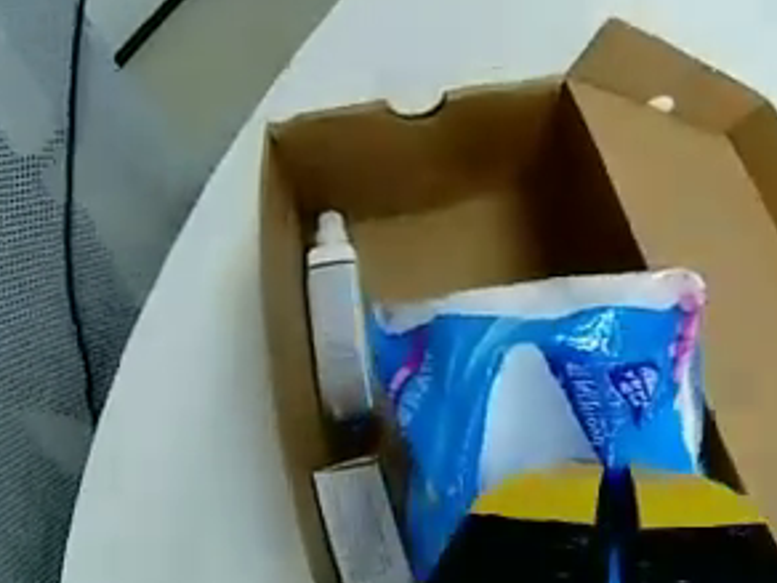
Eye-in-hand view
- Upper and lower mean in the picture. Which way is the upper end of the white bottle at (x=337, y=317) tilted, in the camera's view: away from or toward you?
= away from me
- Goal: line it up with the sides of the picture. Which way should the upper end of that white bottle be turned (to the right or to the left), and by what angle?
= turn it 6 degrees to the right
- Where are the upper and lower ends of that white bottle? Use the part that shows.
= (x=329, y=211) and (x=351, y=421)
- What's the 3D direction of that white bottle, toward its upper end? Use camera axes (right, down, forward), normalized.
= [-0.11, -0.90, 0.42]
